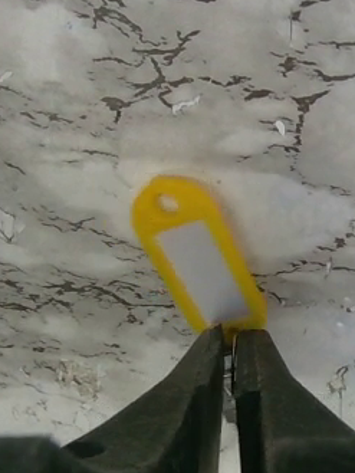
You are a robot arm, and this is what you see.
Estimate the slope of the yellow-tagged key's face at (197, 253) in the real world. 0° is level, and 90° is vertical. 3 deg
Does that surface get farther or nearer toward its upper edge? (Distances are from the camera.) nearer
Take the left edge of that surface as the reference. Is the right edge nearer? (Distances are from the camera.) yes
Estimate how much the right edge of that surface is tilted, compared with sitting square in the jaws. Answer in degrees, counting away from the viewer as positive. -6
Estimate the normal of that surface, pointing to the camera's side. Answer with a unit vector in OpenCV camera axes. [-0.21, 0.43, -0.88]
